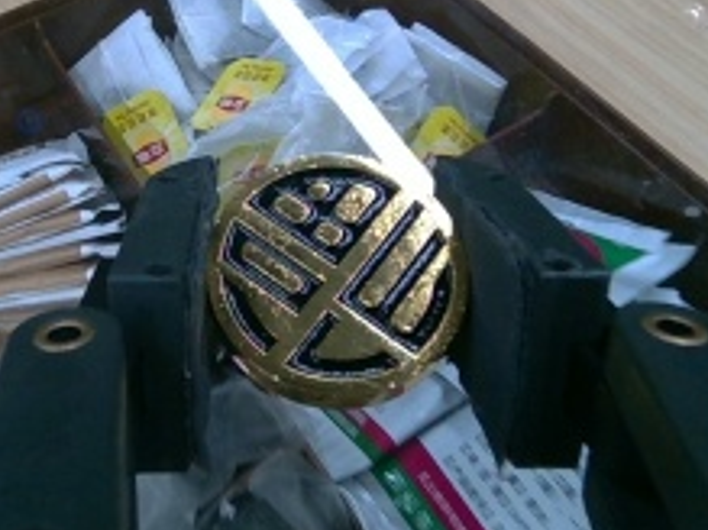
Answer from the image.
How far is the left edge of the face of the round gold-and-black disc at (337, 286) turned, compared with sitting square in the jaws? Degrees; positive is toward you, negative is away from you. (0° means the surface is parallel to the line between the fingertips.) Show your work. Normal (right, down, forward): (0.01, -0.43, -0.90)
Line between the fingertips: (0.99, 0.00, 0.13)
Result: -6
